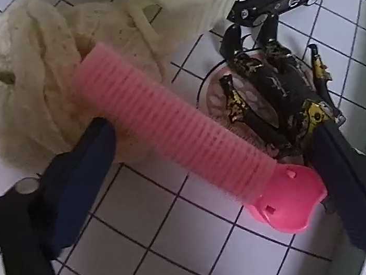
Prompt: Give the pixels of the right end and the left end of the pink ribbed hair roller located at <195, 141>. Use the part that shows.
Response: <315, 212> and <82, 59>

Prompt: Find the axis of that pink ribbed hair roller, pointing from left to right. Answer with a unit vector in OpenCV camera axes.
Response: [0.82, 0.56, 0.14]

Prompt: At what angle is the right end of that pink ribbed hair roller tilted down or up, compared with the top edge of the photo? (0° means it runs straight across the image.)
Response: 33° down.

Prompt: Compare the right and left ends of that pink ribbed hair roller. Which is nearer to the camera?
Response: The left end.

